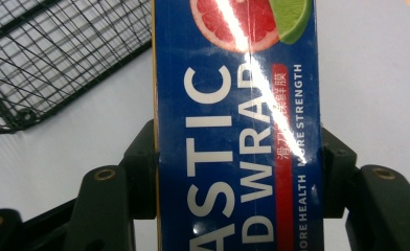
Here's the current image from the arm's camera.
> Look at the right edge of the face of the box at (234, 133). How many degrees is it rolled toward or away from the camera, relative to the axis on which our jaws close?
Away from the camera by 1 degree.
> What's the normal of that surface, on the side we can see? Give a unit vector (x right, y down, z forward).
[-0.03, -0.02, -1.00]
